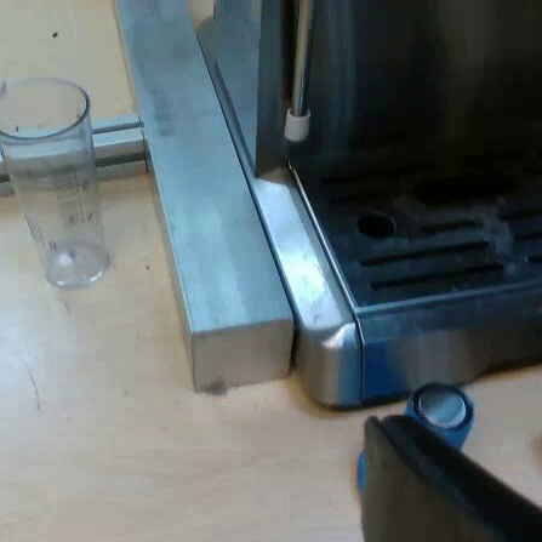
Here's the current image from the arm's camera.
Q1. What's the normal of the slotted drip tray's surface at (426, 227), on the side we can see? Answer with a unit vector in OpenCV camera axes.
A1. [0.05, -0.69, -0.73]

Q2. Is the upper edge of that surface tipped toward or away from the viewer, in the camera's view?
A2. Away

